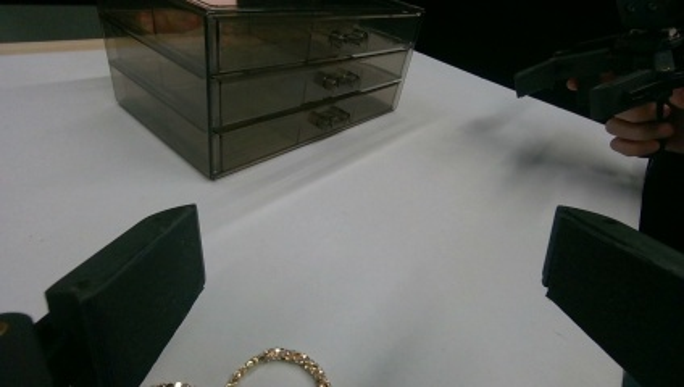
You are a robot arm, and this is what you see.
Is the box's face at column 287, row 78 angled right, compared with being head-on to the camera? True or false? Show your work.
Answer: Normal (right, down, forward): [0.76, 0.50, -0.43]
Result: True.
